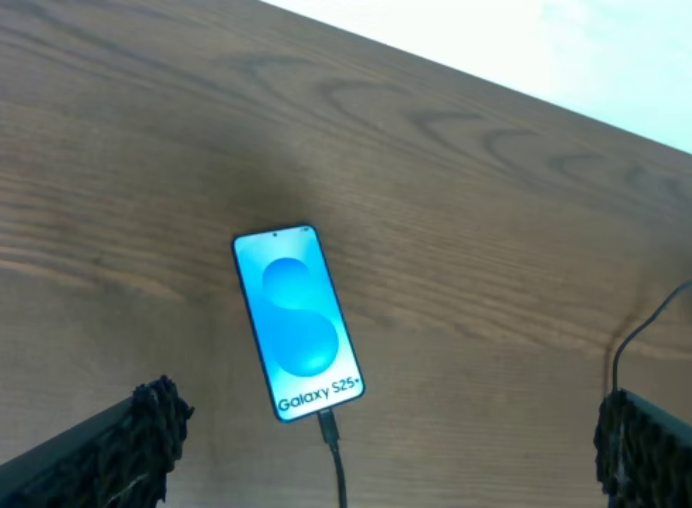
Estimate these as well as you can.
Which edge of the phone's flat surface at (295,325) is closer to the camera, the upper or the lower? The lower edge.
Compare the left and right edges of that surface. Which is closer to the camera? The left edge.
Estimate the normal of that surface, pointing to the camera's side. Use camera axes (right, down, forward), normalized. (0.27, -0.36, -0.89)
